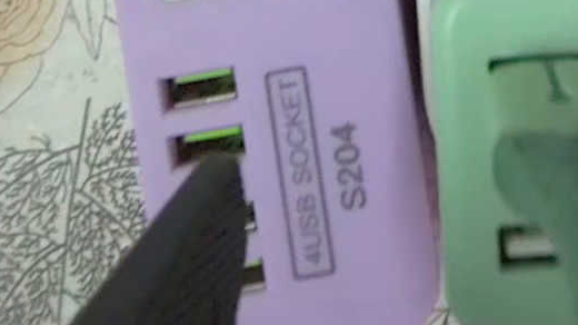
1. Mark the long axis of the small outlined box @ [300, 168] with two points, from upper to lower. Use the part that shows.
[286, 68] and [314, 279]
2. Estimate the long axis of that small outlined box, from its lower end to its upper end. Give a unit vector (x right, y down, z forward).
(-0.18, -0.91, -0.38)
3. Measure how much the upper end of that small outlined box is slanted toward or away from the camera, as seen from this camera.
23° toward the camera
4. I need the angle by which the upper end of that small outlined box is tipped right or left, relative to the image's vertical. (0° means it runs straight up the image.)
8° left
